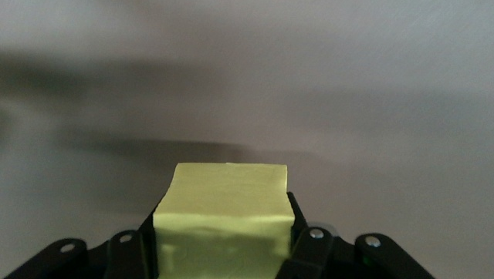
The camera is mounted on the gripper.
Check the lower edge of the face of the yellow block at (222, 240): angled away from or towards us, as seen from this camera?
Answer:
Away from us.
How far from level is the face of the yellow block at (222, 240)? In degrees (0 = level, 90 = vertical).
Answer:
6°.
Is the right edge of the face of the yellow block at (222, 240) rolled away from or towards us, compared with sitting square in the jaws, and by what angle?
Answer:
1° away from us.
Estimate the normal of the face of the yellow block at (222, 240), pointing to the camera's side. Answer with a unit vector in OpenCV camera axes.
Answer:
(0.01, 0.25, -0.97)
